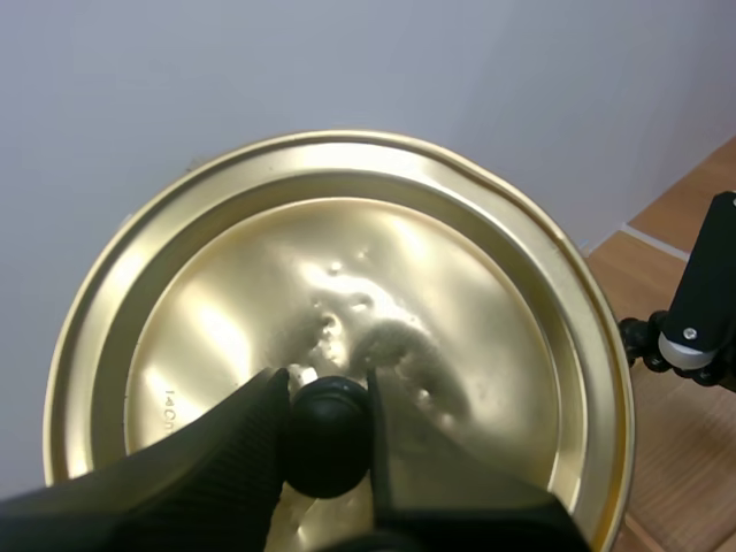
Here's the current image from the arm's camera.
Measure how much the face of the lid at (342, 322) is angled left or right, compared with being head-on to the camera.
left by 6°

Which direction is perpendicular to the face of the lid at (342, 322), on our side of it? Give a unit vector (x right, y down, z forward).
(-0.05, -0.08, -1.00)

